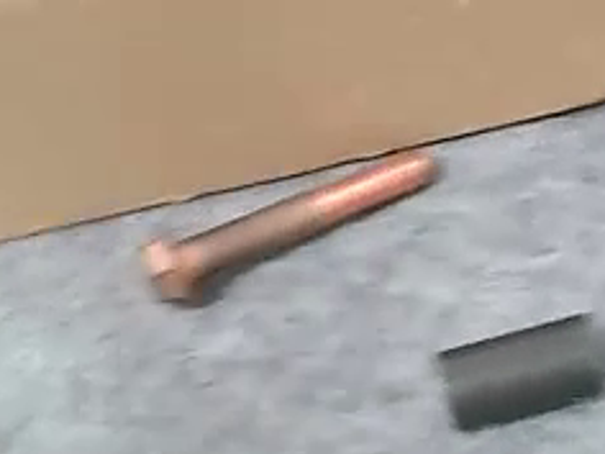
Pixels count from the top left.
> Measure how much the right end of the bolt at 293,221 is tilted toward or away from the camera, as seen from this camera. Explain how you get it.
Ends: right 435,161; left 152,280
Axis, left to right (right, down, forward): [0.92, -0.38, 0.10]
Result: Away from the camera by 6°
